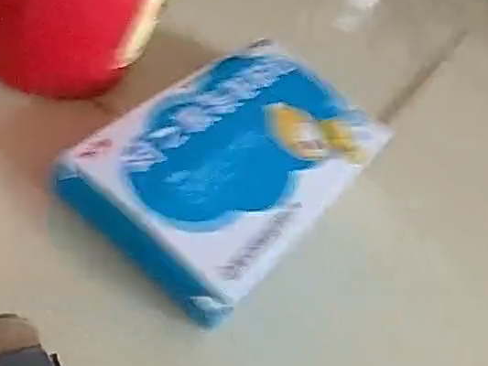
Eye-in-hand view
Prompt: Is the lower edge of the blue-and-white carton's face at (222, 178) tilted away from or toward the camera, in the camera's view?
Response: Toward the camera

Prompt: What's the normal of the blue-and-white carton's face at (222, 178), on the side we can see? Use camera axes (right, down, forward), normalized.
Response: (0.36, -0.59, -0.73)

